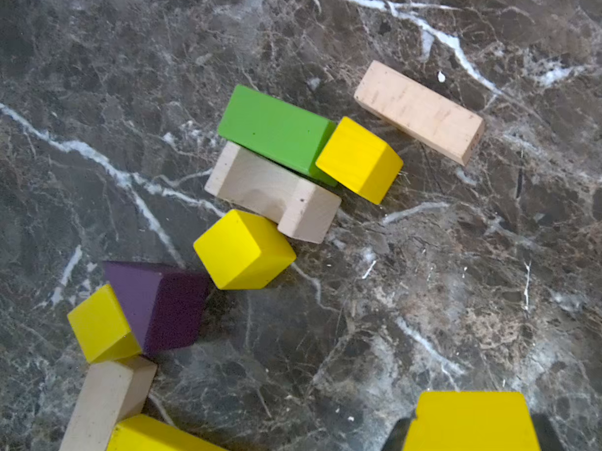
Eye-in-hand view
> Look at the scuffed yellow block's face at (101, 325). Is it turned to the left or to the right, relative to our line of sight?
to the left
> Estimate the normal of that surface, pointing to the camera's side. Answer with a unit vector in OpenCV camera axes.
(-0.54, -0.16, -0.82)
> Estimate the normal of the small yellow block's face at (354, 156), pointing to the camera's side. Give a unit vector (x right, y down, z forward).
(-0.55, -0.14, -0.83)
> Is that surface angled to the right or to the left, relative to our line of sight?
to the left
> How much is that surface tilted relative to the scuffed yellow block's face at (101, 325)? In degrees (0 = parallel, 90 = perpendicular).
1 degree
